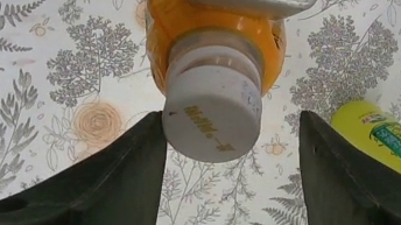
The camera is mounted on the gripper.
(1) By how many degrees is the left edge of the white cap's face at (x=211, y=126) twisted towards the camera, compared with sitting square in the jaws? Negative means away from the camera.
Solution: -3
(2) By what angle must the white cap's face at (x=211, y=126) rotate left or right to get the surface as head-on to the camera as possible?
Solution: turn it right by 8°
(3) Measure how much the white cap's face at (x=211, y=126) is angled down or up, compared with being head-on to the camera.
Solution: down by 44°
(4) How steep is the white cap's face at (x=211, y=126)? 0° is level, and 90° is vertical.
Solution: 27°
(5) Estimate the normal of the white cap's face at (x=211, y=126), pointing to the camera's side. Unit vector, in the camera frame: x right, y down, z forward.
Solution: x=-0.12, y=0.66, z=-0.74
